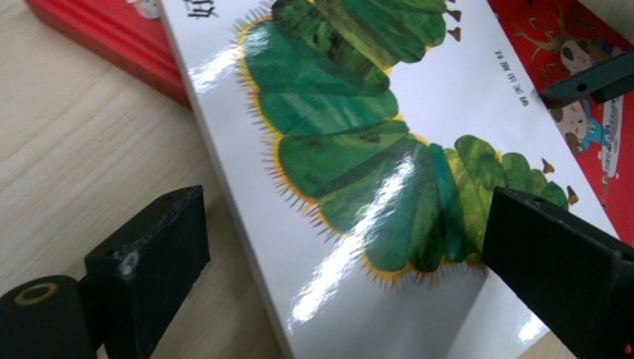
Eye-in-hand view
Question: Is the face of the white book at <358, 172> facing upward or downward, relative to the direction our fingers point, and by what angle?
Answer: 33 deg up

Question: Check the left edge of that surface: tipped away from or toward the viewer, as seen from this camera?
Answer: Toward

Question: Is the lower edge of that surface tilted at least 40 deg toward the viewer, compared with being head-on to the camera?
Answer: No

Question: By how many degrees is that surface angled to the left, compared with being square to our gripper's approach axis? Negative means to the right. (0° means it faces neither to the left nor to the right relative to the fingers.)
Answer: -20

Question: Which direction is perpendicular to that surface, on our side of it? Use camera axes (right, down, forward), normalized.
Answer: x=0.29, y=-0.25, z=-0.92

